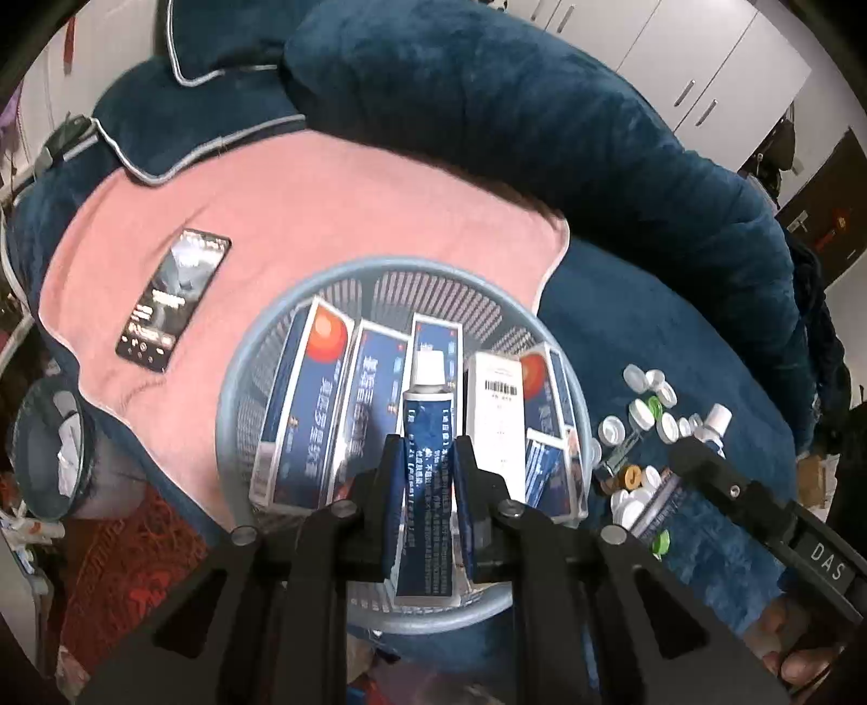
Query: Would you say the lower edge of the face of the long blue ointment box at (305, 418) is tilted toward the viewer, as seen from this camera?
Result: yes
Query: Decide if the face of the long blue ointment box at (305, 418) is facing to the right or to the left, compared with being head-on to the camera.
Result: right
